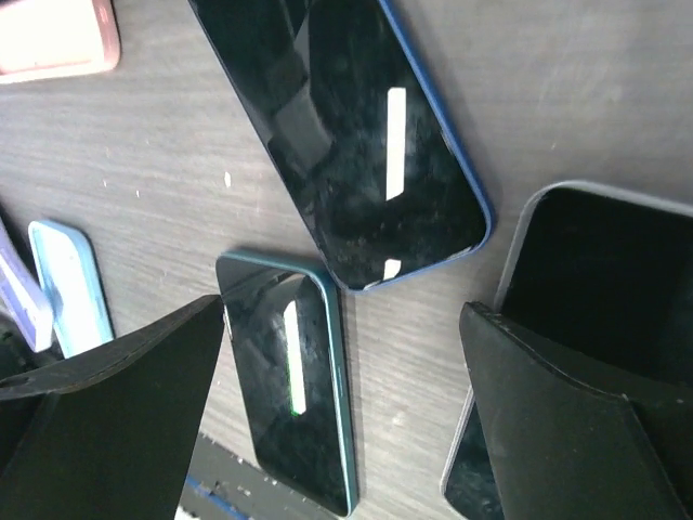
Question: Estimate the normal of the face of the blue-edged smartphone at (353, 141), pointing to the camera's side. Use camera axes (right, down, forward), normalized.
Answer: (-0.53, 0.33, -0.78)

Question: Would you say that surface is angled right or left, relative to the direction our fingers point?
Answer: Left

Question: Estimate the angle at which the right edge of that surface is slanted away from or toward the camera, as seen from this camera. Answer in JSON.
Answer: {"direction": "toward", "degrees": 31}

